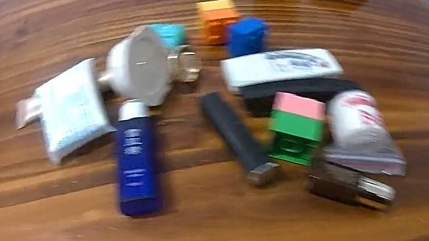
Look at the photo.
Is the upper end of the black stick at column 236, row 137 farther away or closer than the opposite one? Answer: Farther away
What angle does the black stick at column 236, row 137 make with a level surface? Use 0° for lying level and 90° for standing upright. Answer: 1°
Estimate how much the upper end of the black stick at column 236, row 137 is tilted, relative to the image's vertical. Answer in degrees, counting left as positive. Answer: 35
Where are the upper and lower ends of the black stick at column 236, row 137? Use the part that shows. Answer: column 204, row 92 and column 269, row 183
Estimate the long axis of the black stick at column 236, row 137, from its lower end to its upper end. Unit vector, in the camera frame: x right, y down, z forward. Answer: x=-0.46, y=-0.67, z=0.59
